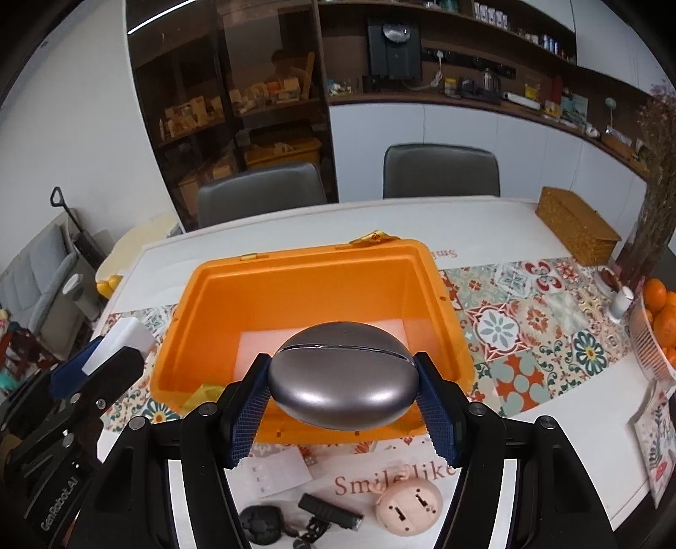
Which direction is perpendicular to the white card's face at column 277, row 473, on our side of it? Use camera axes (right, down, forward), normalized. x=-0.10, y=-0.70, z=-0.71
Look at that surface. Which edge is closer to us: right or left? Right.
